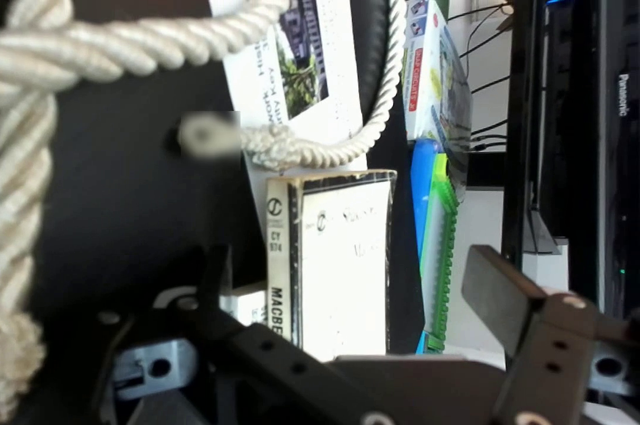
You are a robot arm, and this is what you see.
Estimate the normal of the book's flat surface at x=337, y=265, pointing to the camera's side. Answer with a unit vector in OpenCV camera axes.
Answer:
(0.87, 0.10, -0.49)
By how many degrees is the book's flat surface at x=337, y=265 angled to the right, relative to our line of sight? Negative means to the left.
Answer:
63
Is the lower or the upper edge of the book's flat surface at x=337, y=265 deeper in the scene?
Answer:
lower
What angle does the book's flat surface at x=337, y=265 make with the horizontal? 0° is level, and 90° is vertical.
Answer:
5 deg
